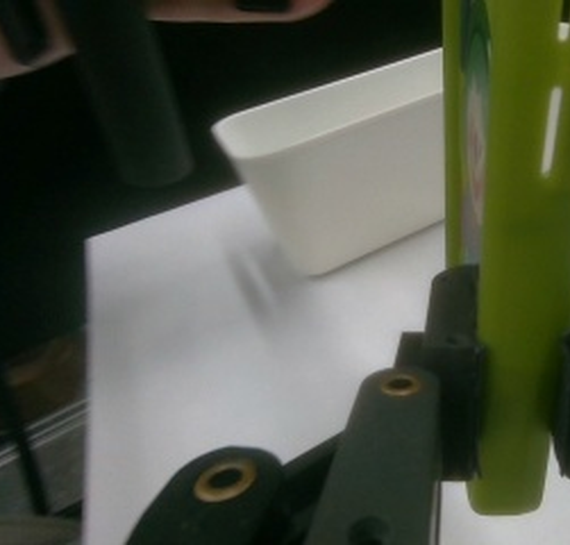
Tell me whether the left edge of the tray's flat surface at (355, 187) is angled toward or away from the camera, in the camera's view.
toward
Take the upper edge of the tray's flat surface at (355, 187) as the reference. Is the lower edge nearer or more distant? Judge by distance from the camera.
more distant
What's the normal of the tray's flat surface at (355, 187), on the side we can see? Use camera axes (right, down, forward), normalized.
[0.23, 0.48, -0.84]
